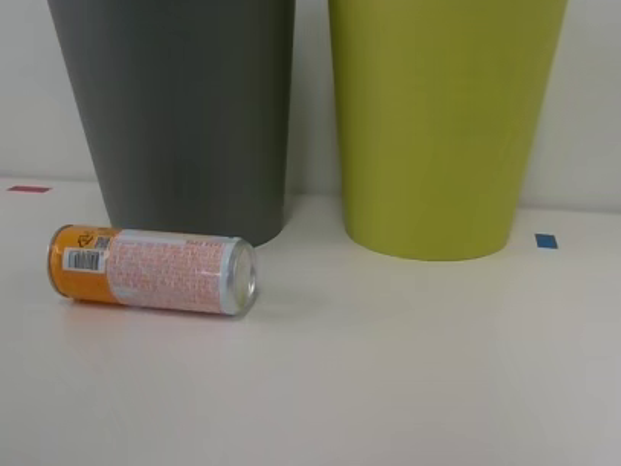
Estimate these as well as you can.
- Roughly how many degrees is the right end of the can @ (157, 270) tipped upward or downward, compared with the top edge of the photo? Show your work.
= Ends: right (256, 281); left (47, 258)
Result: 6 deg down
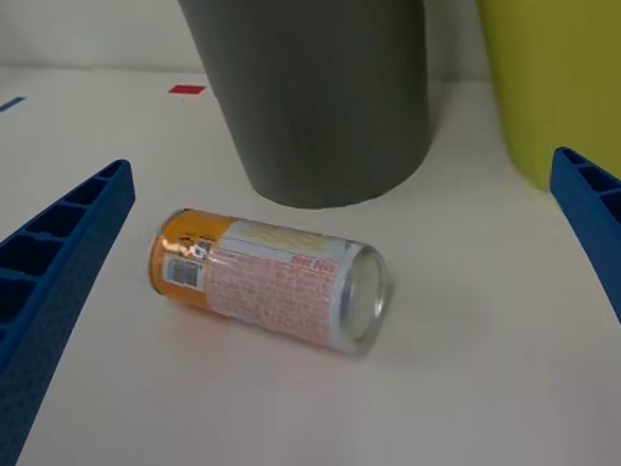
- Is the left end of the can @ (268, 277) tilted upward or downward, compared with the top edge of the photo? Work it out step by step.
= Ends: left (152, 244); right (384, 310)
Result: up
